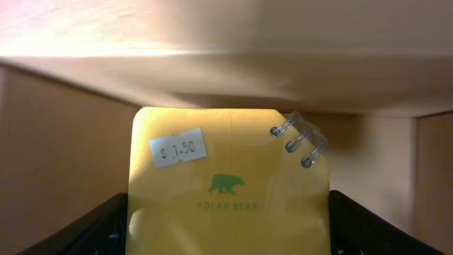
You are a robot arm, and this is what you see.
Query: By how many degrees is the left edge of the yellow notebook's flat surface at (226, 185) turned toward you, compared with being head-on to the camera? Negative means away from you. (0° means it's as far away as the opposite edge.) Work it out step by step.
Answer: Normal (right, down, forward): (0.01, -0.22, -0.98)
Result: 1
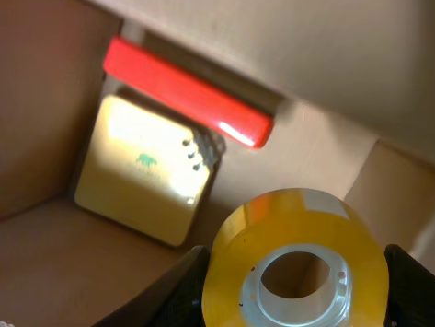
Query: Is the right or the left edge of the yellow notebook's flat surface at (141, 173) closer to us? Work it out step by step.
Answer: Normal (right, down, forward): (-0.26, 0.22, -0.94)
Result: The right edge
